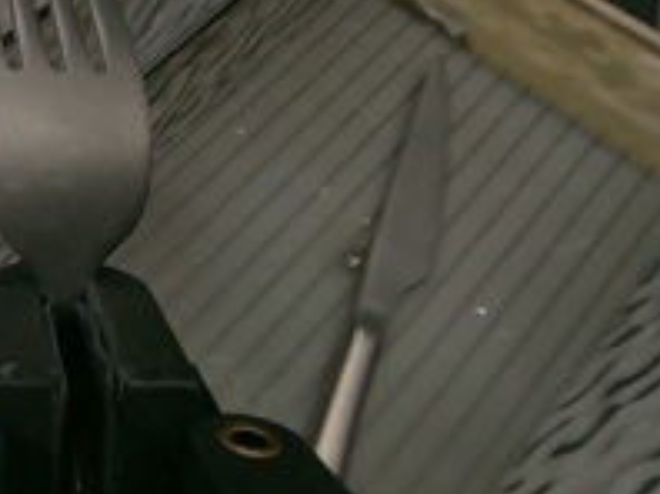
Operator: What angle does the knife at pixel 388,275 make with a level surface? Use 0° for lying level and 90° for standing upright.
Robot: 1 degree
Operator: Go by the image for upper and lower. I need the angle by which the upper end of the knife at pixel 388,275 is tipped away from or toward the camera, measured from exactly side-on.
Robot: away by 34 degrees
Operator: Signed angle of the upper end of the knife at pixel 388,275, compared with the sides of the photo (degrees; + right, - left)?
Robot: 17
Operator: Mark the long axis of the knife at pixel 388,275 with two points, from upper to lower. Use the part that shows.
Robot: 453,66 and 326,471
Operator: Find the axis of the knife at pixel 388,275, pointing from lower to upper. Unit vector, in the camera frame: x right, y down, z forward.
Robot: (0.26, -0.80, 0.54)
